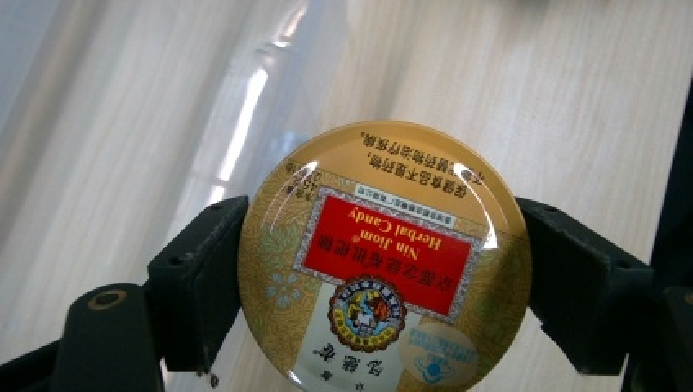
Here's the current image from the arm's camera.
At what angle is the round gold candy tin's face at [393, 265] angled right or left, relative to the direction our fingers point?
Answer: left by 1 degree
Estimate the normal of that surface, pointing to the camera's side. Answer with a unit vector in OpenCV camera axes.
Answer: (-0.02, -0.03, -1.00)
